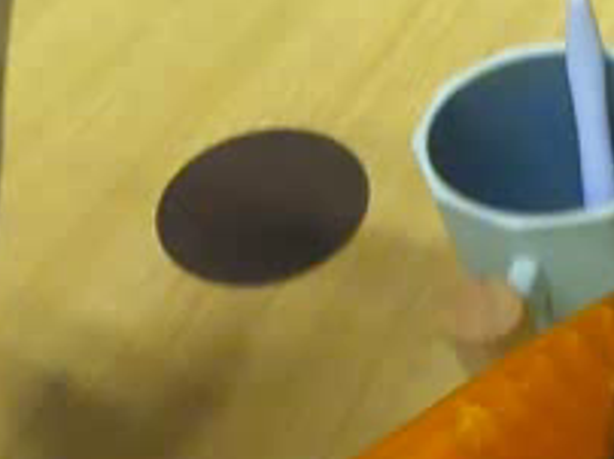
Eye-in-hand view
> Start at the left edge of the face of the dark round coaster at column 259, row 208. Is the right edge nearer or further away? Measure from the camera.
Nearer.
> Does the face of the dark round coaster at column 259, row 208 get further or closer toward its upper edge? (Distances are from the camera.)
Further.
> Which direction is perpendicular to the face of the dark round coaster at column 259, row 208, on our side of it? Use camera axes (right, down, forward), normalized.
x=-0.32, y=-0.61, z=-0.73
